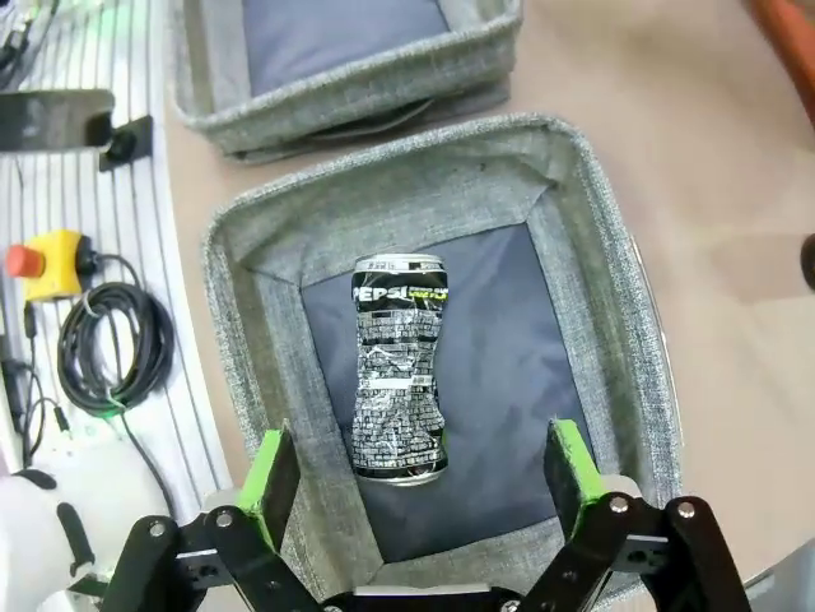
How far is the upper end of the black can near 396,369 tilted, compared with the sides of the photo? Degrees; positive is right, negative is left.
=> 1
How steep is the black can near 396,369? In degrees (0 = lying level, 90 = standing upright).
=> 4°.
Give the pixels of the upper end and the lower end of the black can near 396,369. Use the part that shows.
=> 399,253 and 393,485
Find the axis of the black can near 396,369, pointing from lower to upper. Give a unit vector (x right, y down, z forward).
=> [0.03, -1.00, 0.00]
